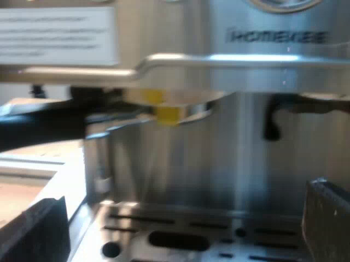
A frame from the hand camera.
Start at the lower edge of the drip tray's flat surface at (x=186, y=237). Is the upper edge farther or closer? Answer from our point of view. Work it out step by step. Normal (right, down, forward): x=-0.02, y=-0.88, z=-0.47
Result: Farther
